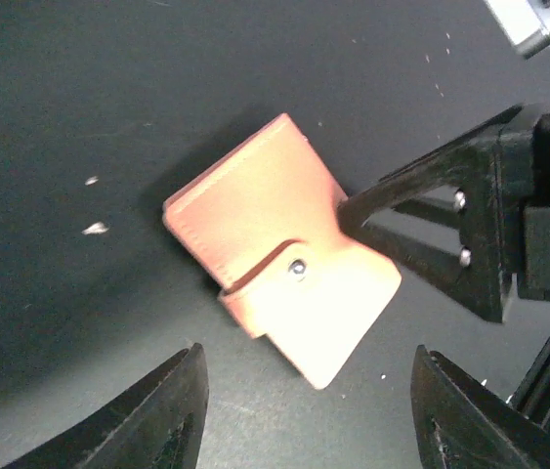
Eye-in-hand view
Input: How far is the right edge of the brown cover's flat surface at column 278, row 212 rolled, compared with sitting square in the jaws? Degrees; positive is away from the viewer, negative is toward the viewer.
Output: 34
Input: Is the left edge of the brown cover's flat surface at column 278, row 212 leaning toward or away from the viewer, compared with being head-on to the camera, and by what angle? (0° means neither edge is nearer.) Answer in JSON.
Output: {"direction": "toward", "degrees": 29}
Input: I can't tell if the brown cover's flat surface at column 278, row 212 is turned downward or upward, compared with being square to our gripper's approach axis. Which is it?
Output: Up.
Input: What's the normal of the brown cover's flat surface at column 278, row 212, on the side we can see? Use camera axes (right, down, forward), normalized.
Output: (0.47, -0.09, -0.88)
